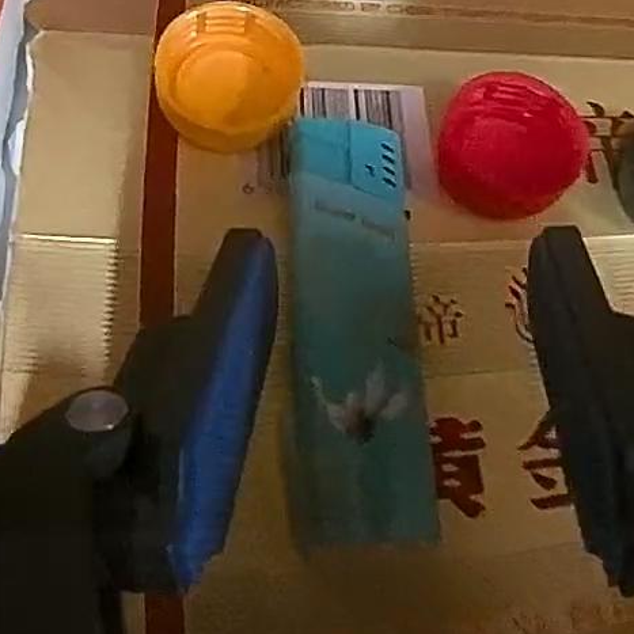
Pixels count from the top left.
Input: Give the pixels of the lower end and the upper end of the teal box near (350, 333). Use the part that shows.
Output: (358, 550) and (346, 113)
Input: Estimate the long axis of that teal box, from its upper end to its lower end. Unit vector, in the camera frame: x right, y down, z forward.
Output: x=0.00, y=0.95, z=-0.31
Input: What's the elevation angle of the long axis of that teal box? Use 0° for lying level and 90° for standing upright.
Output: 4°.
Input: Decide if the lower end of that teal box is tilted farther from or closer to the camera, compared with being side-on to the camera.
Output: Closer.
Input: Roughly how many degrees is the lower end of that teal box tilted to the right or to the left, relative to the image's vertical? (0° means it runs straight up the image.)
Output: Right by 2°.
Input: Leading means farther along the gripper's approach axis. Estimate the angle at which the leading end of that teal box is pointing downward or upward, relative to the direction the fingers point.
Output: Up by 37°.
